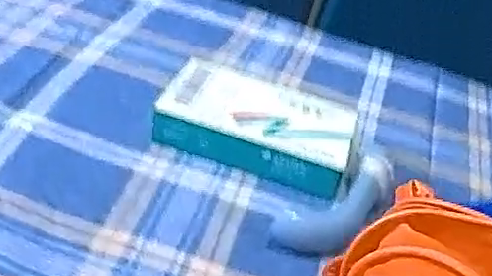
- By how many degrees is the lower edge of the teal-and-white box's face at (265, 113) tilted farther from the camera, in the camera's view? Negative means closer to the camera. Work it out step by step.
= Normal (right, down, forward): x=0.18, y=-0.77, z=-0.61
Result: -54
